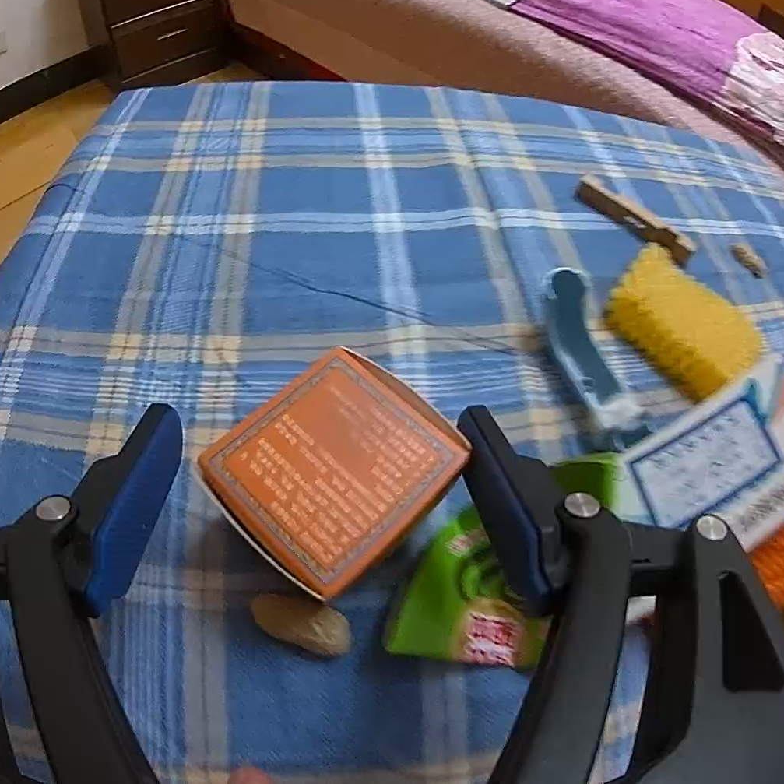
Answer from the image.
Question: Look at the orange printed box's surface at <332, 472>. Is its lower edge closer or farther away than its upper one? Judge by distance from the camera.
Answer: Closer

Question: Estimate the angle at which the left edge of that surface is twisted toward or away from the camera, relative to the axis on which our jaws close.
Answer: 2° away

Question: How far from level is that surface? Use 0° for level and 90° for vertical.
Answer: 5°

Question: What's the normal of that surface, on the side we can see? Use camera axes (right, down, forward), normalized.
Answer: x=0.11, y=-0.39, z=-0.92

